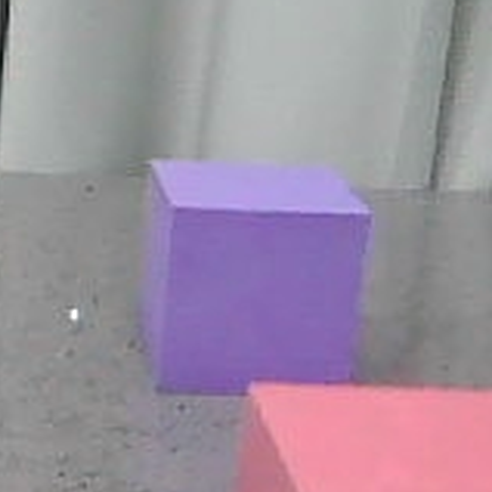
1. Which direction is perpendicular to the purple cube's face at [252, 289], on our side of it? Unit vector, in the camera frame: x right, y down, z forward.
(0.20, 0.33, -0.92)
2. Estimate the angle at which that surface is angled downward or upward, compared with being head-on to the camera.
Down by 21 degrees
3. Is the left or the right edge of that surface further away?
Right
